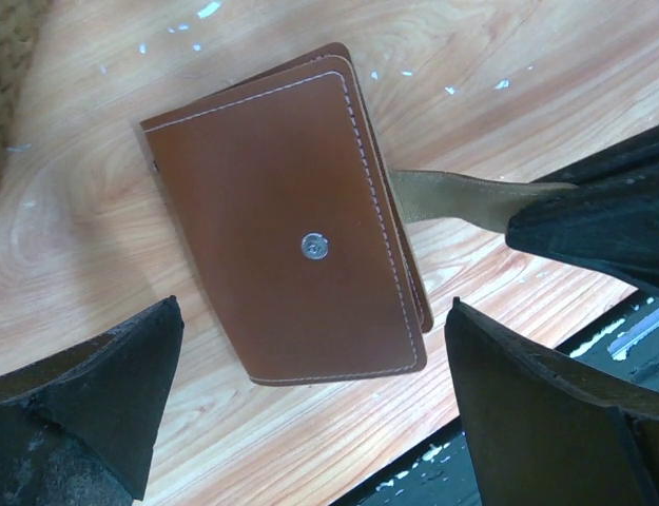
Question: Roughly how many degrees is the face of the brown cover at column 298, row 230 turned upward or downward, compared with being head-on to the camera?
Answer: 22 degrees down

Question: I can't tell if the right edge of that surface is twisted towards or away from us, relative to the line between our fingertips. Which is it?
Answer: towards

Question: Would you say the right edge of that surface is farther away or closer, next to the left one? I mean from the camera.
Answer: closer

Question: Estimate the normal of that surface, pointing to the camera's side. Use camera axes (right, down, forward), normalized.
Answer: x=-0.24, y=0.39, z=-0.89

